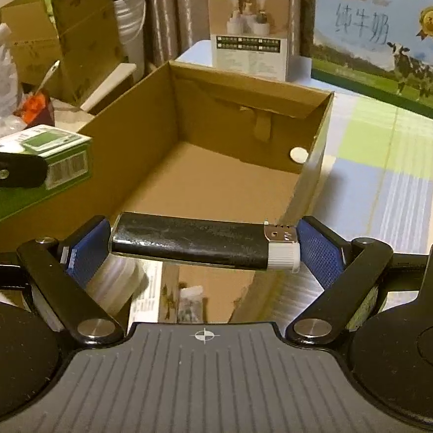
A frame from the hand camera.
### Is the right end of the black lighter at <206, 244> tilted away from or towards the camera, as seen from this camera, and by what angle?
2° towards

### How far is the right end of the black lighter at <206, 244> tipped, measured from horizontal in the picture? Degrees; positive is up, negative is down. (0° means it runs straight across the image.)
-6

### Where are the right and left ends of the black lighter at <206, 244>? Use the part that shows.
<301, 251> and <110, 232>

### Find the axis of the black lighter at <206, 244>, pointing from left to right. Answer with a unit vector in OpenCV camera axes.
x=1.00, y=0.09, z=-0.01

